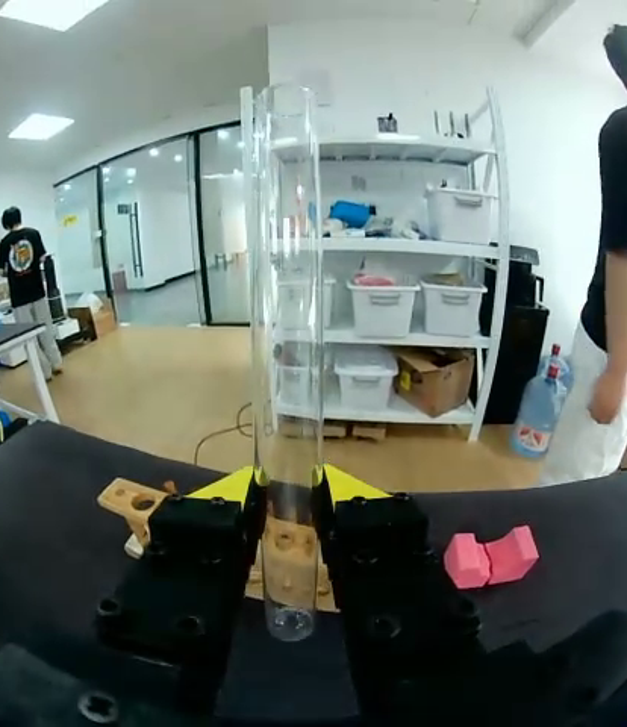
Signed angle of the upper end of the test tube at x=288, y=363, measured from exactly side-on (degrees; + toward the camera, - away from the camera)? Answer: 2
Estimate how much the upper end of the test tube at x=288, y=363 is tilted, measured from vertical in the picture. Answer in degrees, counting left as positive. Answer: 1
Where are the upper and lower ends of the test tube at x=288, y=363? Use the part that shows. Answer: x=288, y=85 and x=294, y=640
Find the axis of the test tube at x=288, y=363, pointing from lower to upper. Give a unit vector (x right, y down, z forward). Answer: [-0.01, -1.00, -0.02]
